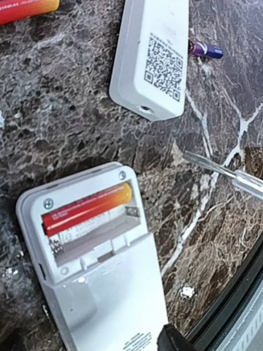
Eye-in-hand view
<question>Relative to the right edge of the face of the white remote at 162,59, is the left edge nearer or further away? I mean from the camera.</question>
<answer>nearer</answer>
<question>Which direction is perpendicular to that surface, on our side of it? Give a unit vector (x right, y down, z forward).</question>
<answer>[0.66, -0.01, -0.75]</answer>
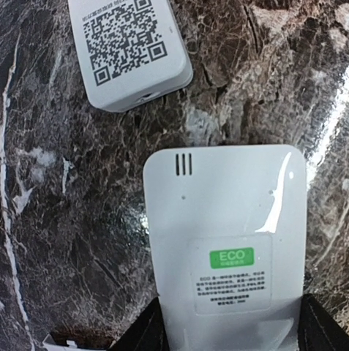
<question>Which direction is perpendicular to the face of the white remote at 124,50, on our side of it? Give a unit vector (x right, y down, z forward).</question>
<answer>[-0.20, 0.16, -0.97]</answer>
